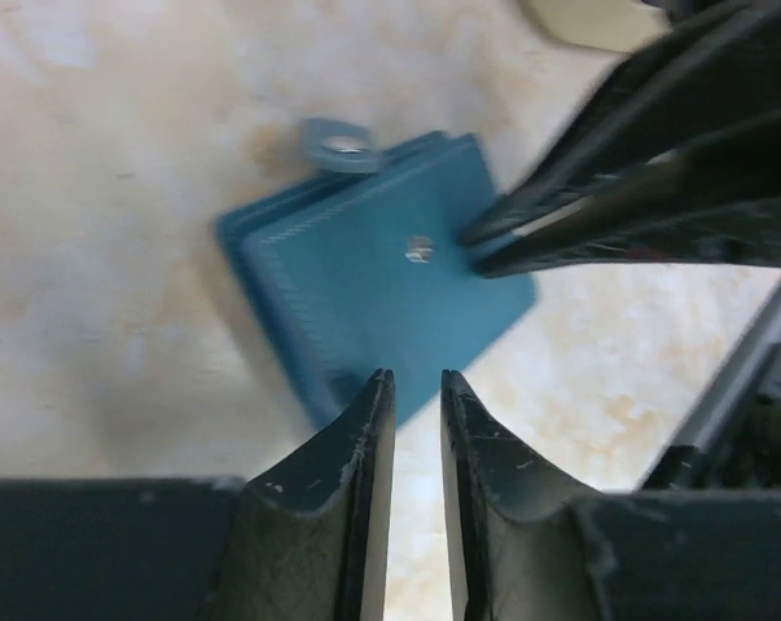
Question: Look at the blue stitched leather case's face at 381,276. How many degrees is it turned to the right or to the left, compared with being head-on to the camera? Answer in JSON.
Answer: {"direction": "right", "degrees": 36}

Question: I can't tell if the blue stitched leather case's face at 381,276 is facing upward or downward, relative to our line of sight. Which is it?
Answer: up

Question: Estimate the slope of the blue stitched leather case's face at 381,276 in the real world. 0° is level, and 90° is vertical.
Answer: 3 degrees

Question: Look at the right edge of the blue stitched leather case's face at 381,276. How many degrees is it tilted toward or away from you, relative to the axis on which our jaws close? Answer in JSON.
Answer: {"direction": "away", "degrees": 39}

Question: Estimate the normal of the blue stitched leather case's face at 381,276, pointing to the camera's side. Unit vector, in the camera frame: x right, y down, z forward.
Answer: [0.59, -0.07, -0.80]

